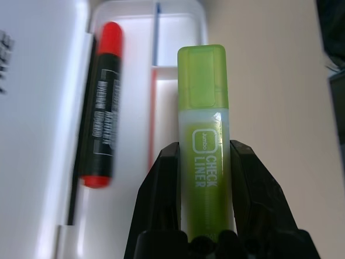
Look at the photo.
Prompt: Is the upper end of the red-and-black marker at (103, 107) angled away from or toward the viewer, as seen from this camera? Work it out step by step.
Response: Ends: upper (113, 22); lower (94, 188)
Axis, lower to upper (right, down, forward): [0.01, -0.93, 0.36]
Result: away

